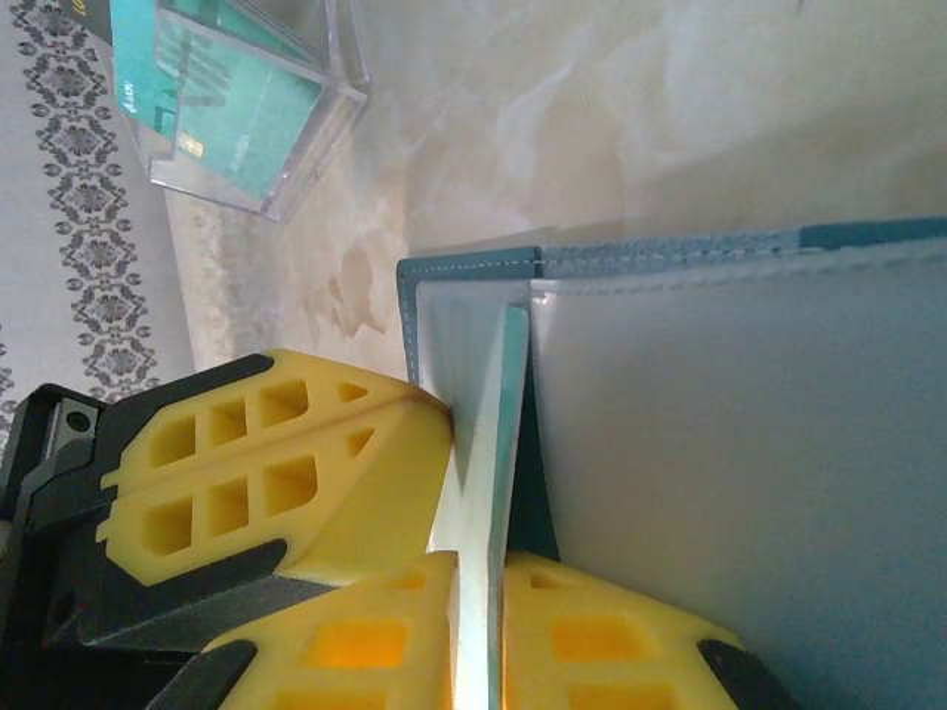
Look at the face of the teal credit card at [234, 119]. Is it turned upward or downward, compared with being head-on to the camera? down
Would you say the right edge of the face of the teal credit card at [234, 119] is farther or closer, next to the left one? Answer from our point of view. closer
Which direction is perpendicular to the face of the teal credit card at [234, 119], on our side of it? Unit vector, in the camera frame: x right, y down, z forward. [-0.24, 0.93, -0.29]
